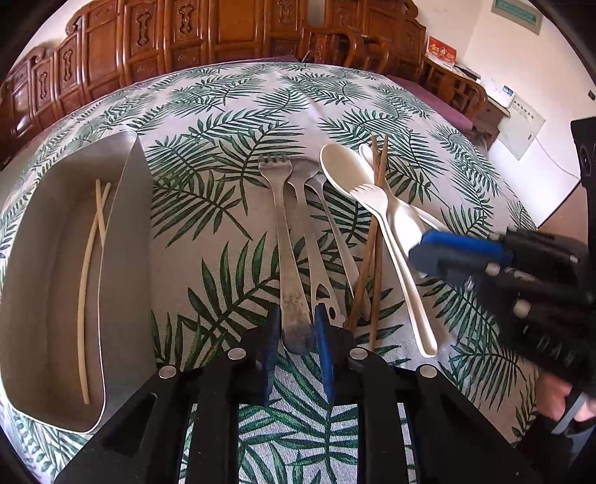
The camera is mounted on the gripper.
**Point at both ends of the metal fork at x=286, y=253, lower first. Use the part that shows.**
x=302, y=354 and x=271, y=153

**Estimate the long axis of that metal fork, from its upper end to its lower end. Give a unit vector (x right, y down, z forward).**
[0.16, 0.84, -0.52]

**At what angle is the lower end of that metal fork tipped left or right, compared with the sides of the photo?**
9° right

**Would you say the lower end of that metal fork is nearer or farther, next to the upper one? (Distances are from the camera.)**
Nearer

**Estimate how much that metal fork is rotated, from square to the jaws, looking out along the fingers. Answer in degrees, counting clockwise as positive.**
-12

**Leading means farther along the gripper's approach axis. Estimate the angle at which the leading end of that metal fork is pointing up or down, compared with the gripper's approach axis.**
45° up

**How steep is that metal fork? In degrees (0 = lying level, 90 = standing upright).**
0°

